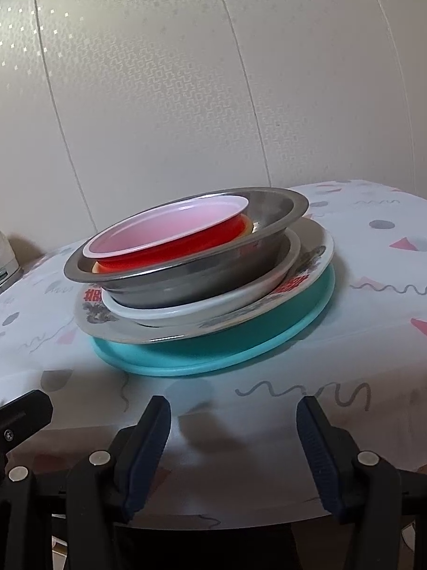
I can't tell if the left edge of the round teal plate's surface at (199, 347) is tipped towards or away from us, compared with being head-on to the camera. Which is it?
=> Away from us.
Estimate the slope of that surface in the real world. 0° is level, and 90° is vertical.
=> 9 degrees.
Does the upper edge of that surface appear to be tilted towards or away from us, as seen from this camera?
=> Away from us.
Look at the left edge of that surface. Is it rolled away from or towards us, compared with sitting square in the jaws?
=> Away from us.
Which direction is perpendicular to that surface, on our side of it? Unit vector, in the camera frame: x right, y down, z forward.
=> (-0.24, -0.76, -0.61)
